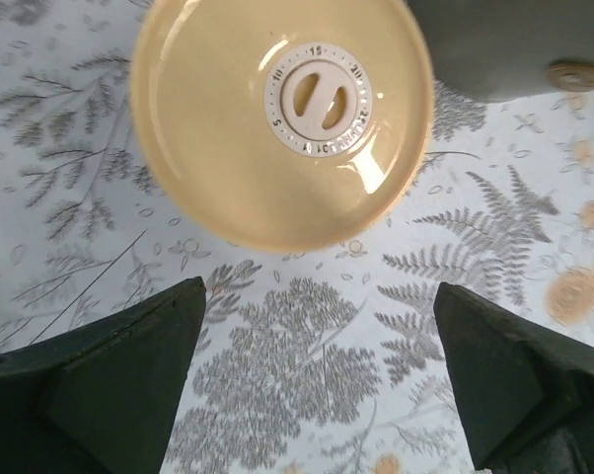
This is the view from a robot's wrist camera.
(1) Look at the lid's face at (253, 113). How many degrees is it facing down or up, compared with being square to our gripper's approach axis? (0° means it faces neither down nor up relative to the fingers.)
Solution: 33° up.
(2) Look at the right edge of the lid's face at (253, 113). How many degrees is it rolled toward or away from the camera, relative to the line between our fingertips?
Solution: 18° away.
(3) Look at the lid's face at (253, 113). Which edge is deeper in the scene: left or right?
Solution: Right.
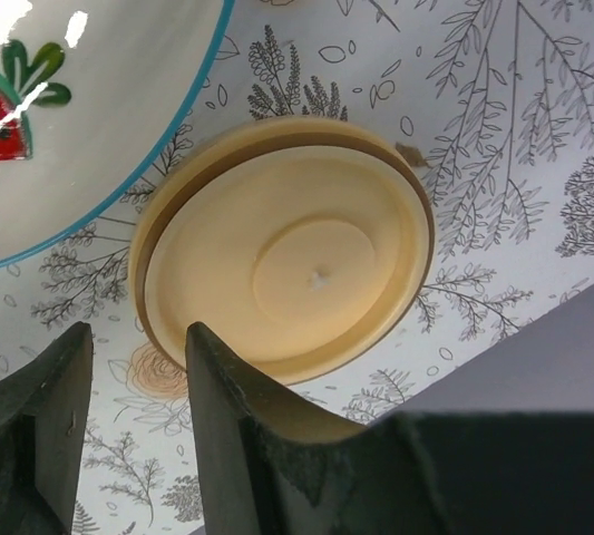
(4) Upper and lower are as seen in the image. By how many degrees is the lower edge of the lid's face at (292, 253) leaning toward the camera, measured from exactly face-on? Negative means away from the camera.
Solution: -34
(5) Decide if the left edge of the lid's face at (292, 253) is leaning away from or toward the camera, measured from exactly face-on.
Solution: Toward.
